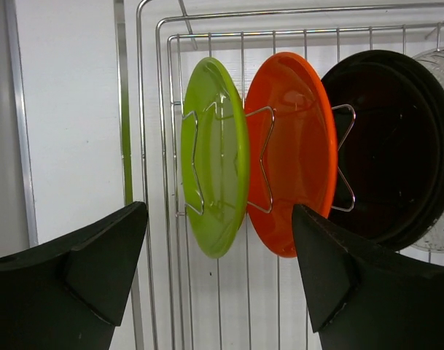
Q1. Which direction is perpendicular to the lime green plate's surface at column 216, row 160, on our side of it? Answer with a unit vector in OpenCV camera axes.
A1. [-0.92, 0.06, -0.39]

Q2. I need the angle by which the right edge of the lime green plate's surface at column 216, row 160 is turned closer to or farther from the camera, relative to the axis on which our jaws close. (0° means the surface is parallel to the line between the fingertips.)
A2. Closer to the camera by 65°

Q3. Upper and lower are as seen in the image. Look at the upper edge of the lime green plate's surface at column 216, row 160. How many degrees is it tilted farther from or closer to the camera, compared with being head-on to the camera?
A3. Closer to the camera by 6°

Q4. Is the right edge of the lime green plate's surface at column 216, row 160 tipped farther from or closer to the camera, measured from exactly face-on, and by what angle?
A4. Closer to the camera by 68°

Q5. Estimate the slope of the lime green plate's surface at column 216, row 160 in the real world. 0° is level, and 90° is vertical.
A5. 62°

